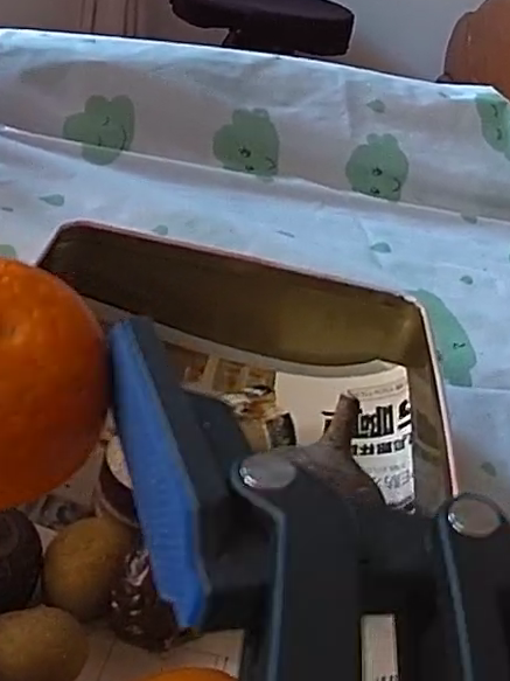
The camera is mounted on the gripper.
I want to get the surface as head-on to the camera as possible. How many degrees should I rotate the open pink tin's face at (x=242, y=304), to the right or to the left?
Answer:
Turn it 8 degrees right
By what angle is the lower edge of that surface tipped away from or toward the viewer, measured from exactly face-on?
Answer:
35 degrees away
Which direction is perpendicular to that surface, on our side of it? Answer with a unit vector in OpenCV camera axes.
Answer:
(-0.10, 0.61, -0.79)
